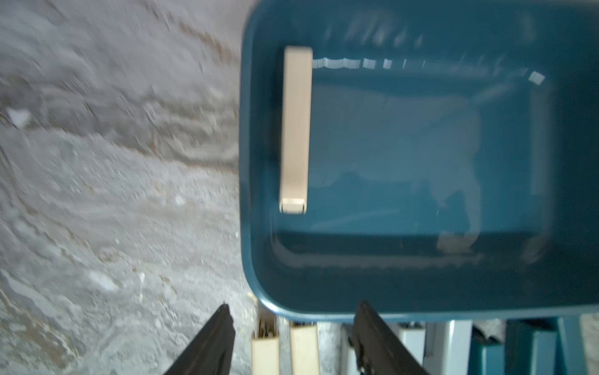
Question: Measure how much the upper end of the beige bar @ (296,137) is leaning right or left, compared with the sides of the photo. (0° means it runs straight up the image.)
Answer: Right by 1 degree

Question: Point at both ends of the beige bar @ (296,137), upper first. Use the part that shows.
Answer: (298,46) and (294,213)

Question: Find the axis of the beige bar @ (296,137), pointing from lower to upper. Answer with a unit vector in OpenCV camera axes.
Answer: (0.03, -1.00, 0.00)

